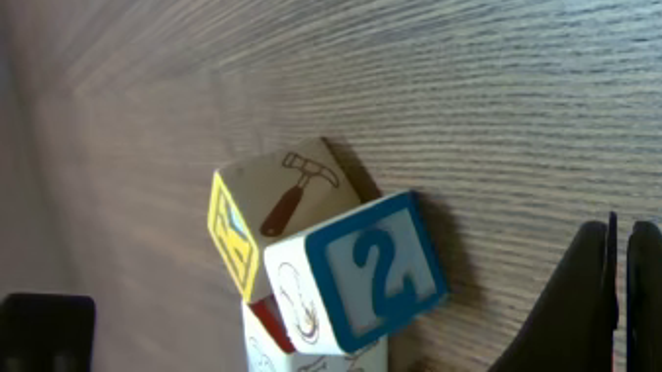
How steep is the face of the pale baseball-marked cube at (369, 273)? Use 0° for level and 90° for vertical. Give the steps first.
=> Normal (right, down, forward): (0.33, -0.12, -0.93)
Up: (-0.87, 0.32, -0.37)
Result: 89 degrees.
